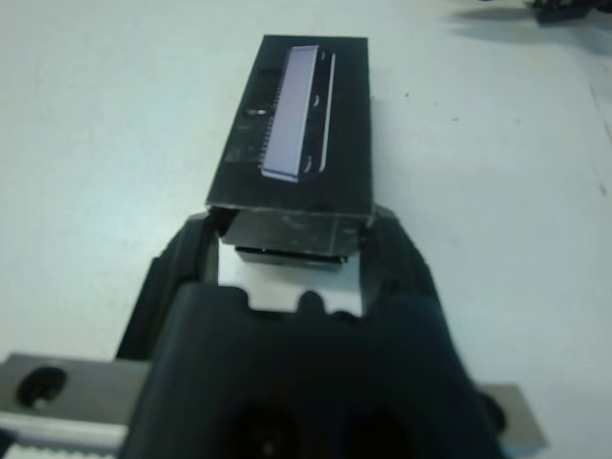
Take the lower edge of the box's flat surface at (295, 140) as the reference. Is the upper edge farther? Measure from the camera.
yes
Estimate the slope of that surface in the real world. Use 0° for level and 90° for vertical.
10°
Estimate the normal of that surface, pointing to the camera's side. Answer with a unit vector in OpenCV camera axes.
[0.00, -0.51, -0.86]
